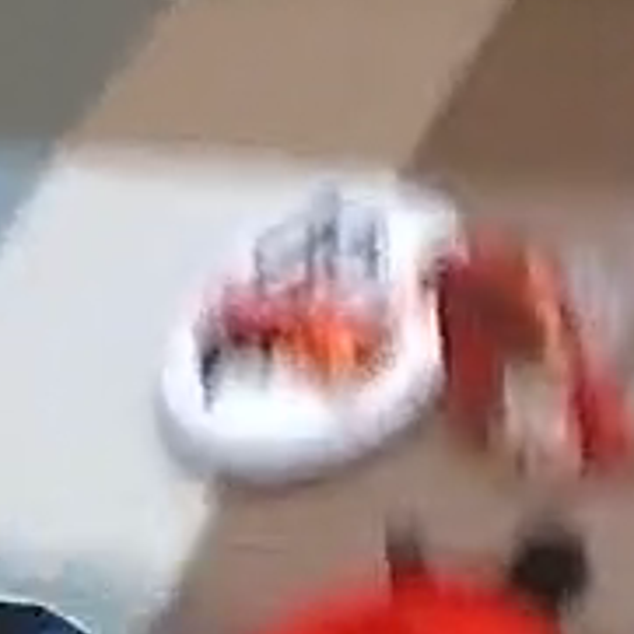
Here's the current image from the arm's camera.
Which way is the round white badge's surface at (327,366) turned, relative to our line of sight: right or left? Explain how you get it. Normal (right, down, forward): (-0.40, -0.67, -0.63)
Result: Left
